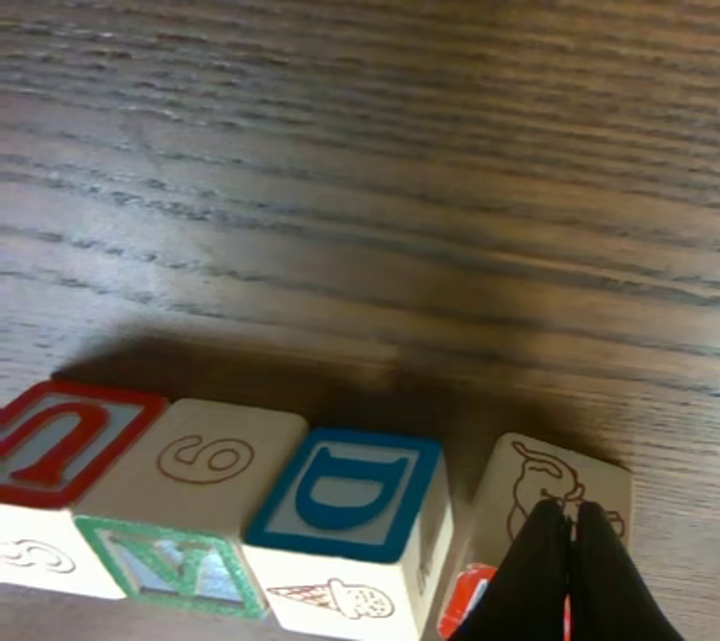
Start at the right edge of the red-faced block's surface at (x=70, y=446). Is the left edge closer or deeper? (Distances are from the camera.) deeper
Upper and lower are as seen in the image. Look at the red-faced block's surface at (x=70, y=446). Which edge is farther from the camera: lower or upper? upper
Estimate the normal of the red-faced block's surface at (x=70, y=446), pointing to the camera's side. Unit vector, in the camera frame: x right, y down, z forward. (-0.12, -0.81, -0.58)
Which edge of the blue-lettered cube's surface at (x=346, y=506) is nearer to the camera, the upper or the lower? lower
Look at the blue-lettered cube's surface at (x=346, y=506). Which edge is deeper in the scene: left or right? left
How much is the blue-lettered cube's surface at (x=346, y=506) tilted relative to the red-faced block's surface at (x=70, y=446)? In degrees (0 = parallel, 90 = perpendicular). 2 deg
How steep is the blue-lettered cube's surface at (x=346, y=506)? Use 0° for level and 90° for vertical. 88 deg
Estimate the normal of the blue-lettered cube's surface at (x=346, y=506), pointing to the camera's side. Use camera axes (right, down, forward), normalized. (-0.12, -0.79, -0.61)
